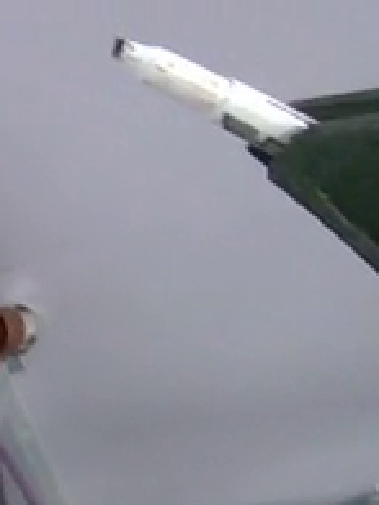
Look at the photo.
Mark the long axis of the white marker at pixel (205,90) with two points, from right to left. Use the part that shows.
(300,138) and (114,44)
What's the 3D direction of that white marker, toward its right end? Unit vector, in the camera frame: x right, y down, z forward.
[0.77, 0.47, 0.44]
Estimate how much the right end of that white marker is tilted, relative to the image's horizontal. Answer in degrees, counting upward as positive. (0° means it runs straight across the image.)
-27
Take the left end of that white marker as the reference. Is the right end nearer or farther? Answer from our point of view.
farther
